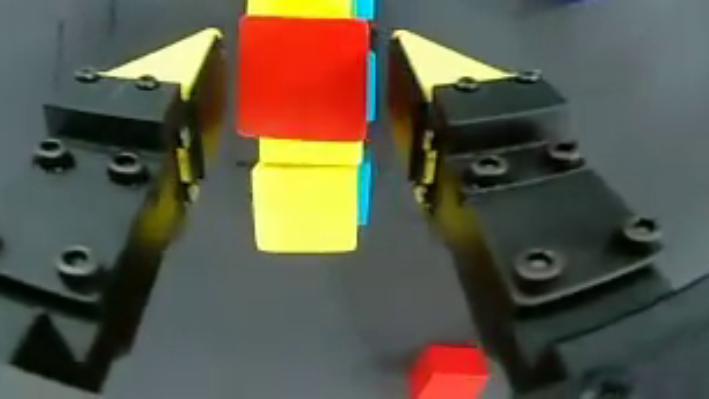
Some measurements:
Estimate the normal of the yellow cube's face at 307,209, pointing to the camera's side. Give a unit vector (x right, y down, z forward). (0.03, 0.33, -0.94)
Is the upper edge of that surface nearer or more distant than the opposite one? nearer
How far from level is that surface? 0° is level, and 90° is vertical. 2°
